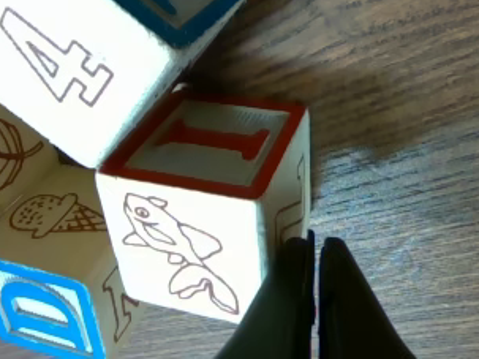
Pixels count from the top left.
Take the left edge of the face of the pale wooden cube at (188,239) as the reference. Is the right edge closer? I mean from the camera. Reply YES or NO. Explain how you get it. Normal (right, down, forward): (-0.35, 0.59, -0.73)
Result: YES
